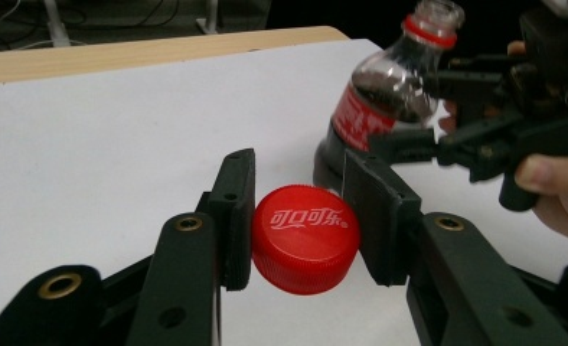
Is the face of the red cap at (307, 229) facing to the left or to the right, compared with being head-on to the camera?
right

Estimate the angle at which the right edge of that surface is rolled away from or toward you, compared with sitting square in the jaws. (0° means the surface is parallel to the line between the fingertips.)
7 degrees away

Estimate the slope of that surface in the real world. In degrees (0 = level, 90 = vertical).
8 degrees

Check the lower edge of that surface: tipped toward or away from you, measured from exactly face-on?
toward

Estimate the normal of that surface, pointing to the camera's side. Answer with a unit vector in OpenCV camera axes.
[0.13, -0.71, -0.69]

